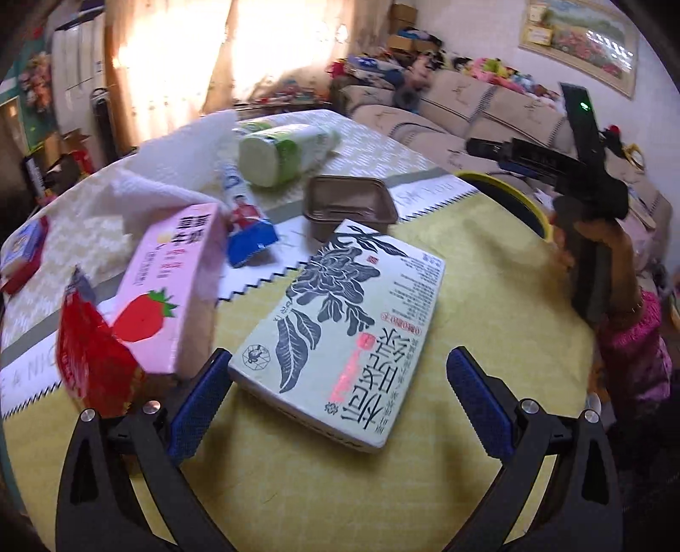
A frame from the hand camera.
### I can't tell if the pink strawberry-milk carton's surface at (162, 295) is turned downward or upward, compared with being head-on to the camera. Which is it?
Up.

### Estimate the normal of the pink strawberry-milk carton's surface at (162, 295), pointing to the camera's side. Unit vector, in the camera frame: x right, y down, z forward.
[0.10, -0.69, -0.72]

